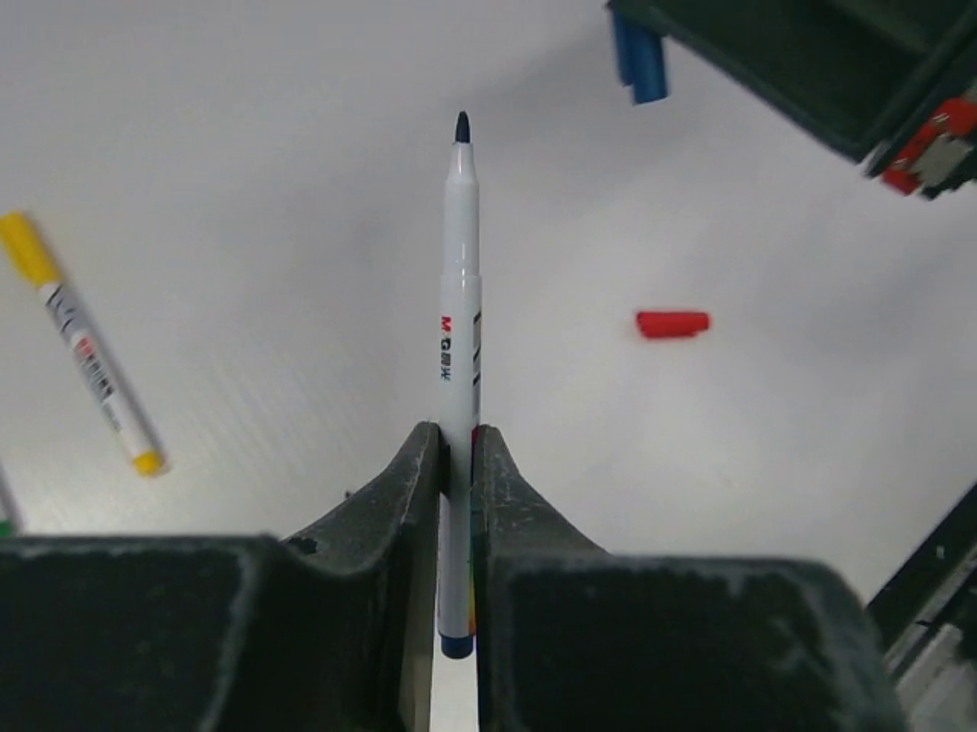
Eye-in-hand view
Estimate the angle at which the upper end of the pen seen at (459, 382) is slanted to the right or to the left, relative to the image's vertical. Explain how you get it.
Ends: upper (464, 112); lower (455, 658)
Result: 1 deg right

